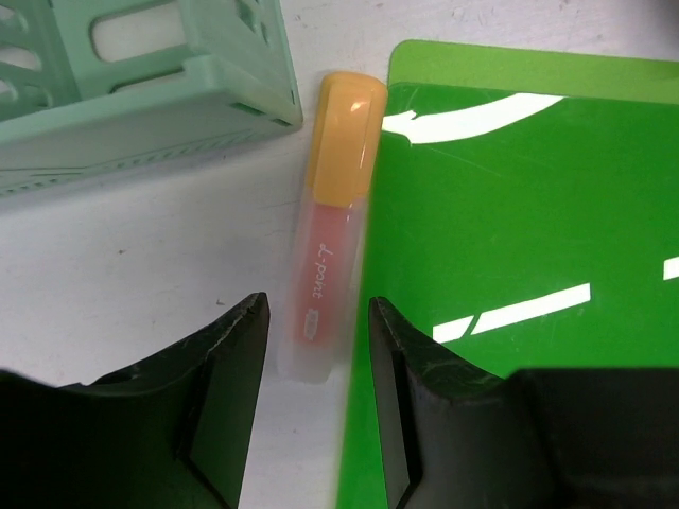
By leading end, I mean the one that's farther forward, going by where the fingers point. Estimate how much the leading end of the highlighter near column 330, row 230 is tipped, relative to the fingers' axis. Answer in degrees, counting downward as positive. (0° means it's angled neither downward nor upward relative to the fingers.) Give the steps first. Ends: upper column 357, row 73; lower column 304, row 381
Axis, lower to upper (right, down, forward): (0.17, -0.94, -0.28)
Fingers: (0.00, -0.77, 0.64)
Result: -57
